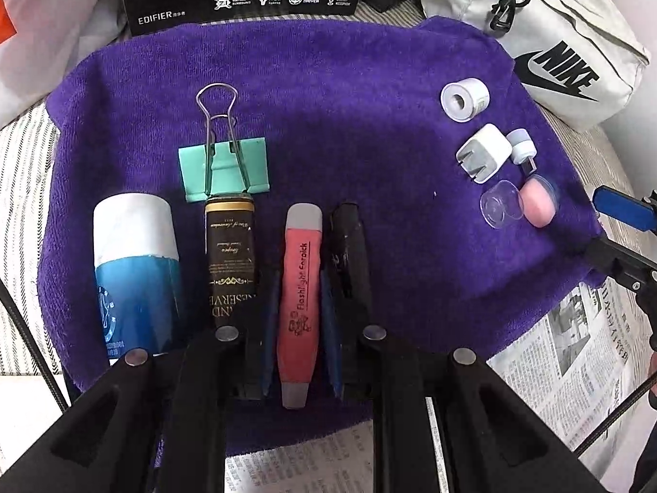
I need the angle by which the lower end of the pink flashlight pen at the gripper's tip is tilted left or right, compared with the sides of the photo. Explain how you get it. Ends: lower <291, 408>; upper <306, 203>
Result: Left by 4 degrees
